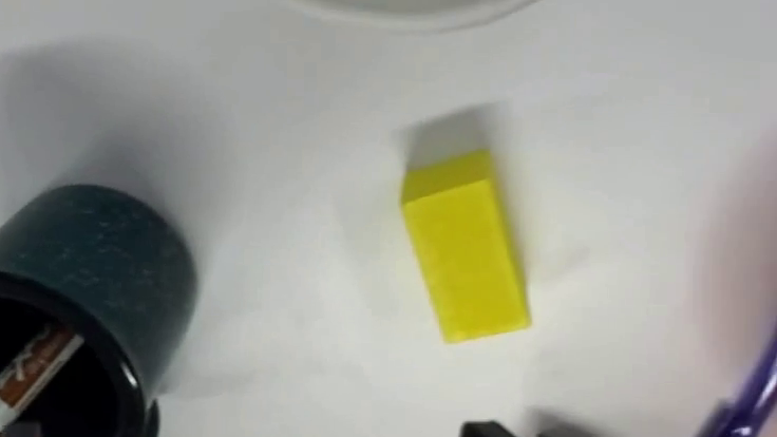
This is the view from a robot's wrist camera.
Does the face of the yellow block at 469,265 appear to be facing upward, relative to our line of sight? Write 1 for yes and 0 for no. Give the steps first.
Normal (right, down, forward): (-0.06, 0.42, -0.91)
Result: 0
